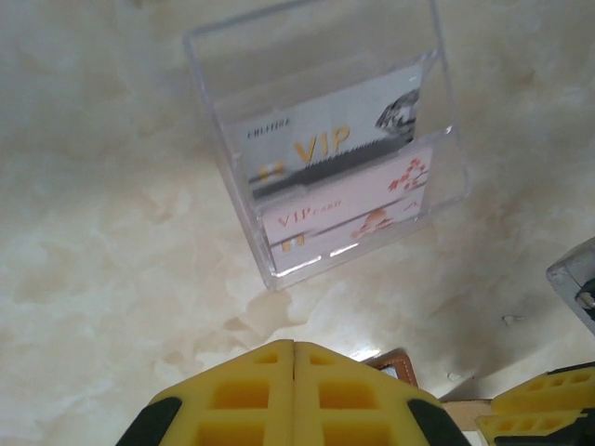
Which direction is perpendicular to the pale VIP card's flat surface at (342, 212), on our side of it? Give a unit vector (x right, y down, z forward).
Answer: [0.40, 0.68, -0.61]
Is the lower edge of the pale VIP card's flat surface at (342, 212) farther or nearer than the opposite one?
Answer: Farther.
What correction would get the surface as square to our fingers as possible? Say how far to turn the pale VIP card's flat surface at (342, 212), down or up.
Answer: Turn it up by 22°.
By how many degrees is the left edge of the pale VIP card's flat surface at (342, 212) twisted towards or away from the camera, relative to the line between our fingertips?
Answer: Towards by 23°.
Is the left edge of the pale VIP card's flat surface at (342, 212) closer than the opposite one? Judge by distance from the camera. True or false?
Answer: True.
